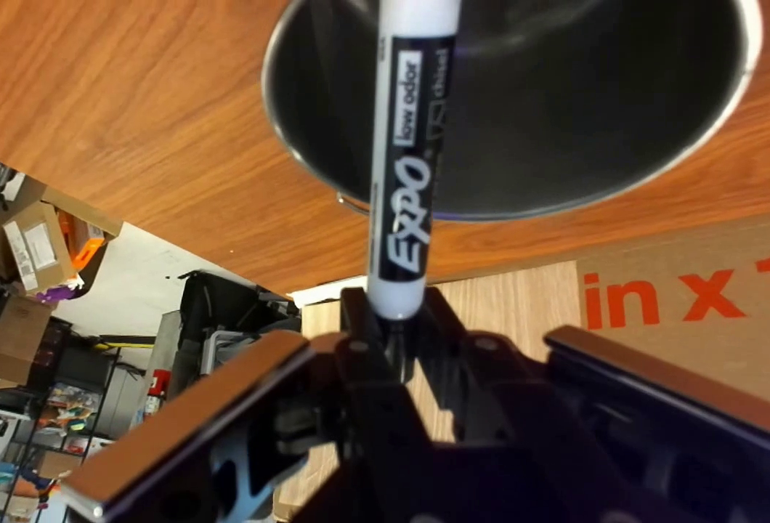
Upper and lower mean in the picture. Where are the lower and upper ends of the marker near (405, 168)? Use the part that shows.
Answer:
(393, 319) and (419, 0)
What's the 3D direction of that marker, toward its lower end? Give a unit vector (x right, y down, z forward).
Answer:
x=-0.05, y=0.83, z=0.55
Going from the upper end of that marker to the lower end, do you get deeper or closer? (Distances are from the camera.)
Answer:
deeper
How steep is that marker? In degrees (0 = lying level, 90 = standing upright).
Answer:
30°
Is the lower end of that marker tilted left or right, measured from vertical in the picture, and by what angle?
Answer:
left by 5°
